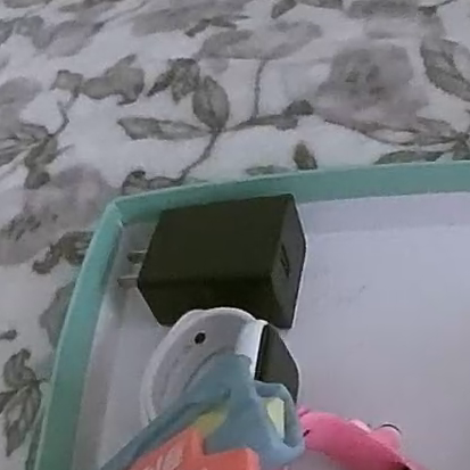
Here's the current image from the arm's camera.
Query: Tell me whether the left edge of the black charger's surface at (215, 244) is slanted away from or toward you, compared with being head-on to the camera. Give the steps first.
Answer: Normal (right, down, forward): (-0.30, -0.67, -0.68)
Result: Away
